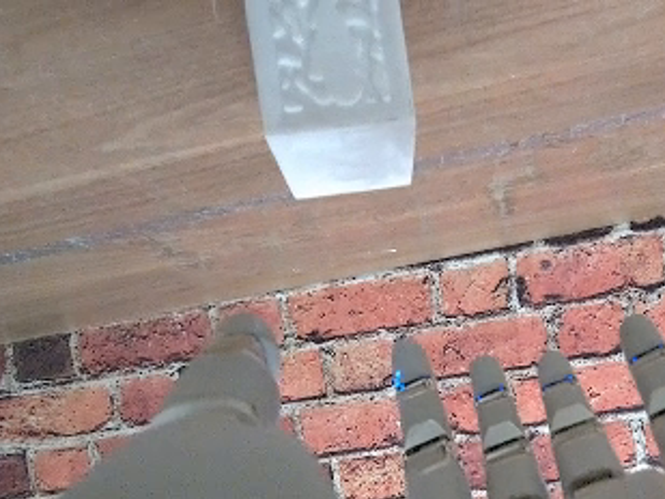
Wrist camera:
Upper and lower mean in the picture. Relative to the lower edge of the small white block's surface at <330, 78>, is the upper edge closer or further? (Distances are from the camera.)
further
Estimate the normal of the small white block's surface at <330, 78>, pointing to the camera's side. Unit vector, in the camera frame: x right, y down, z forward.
[-0.14, -0.23, -0.96]
